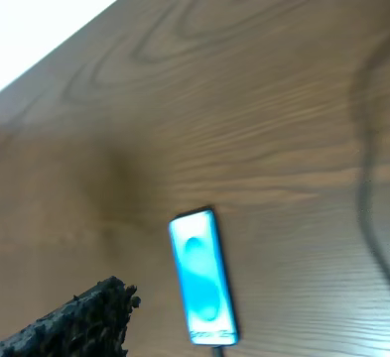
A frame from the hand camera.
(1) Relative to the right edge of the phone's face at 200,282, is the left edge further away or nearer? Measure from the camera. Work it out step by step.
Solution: Normal (right, down, forward): (-0.72, 0.02, -0.69)
Result: Further away.
